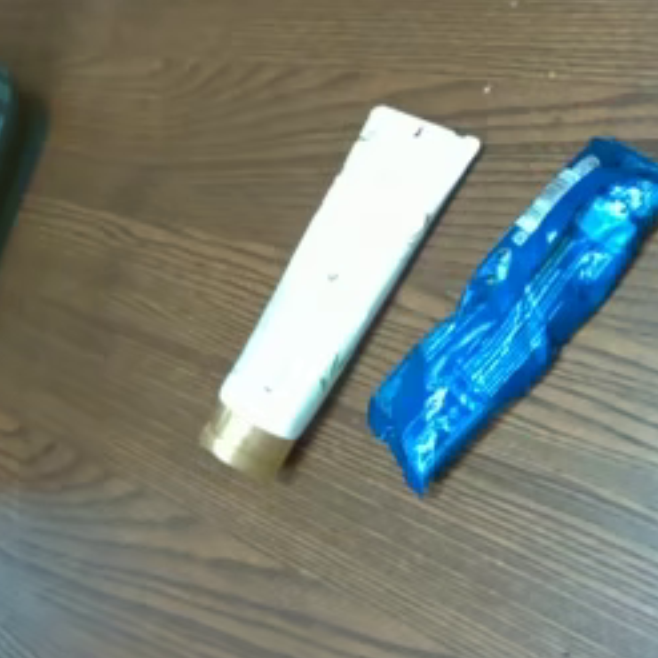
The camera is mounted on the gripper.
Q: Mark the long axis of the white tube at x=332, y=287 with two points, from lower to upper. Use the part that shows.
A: x=229, y=465 and x=433, y=114
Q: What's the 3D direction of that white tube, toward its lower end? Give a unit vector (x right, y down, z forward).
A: [-0.50, 0.86, -0.07]
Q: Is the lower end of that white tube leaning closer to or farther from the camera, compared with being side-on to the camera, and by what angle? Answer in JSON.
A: {"direction": "closer", "degrees": 7}
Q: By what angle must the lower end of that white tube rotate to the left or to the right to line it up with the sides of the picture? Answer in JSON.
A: {"turn": "right", "degrees": 30}
